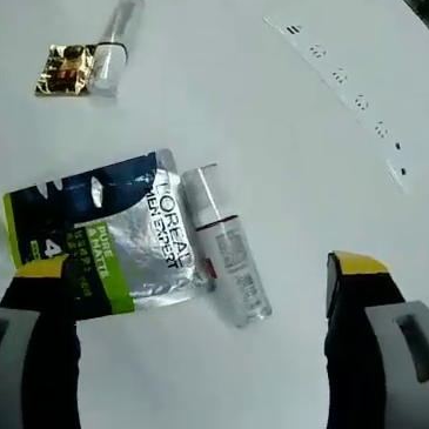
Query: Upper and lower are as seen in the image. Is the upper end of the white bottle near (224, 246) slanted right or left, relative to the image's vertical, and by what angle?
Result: 21° left.
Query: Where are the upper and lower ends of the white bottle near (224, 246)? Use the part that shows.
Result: (196, 168) and (253, 322)
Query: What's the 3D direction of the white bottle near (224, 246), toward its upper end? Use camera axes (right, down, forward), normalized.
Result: x=-0.34, y=-0.94, z=0.04
